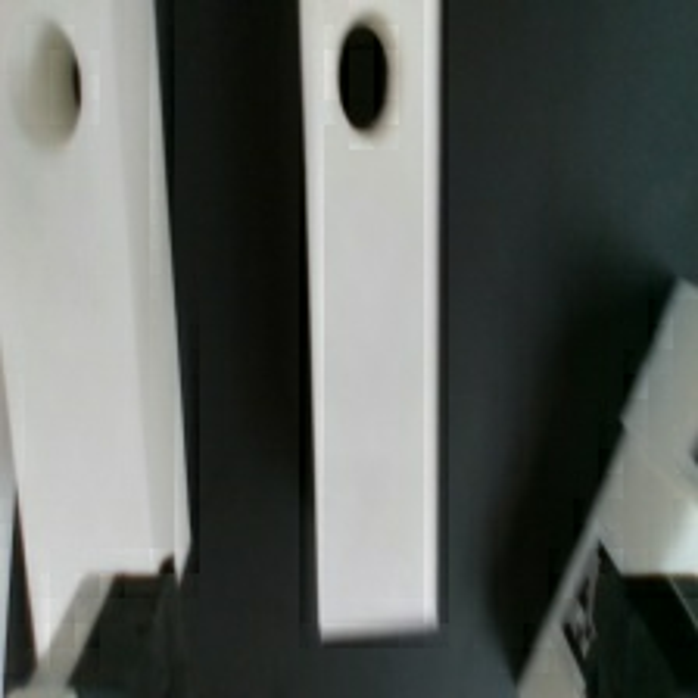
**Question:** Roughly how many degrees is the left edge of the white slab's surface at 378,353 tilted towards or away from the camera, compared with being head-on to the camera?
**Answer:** 8° towards

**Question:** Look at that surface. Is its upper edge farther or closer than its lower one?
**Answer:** closer

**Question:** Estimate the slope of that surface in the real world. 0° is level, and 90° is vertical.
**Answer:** 1°

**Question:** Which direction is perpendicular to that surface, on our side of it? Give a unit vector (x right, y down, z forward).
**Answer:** x=0.07, y=0.23, z=-0.97

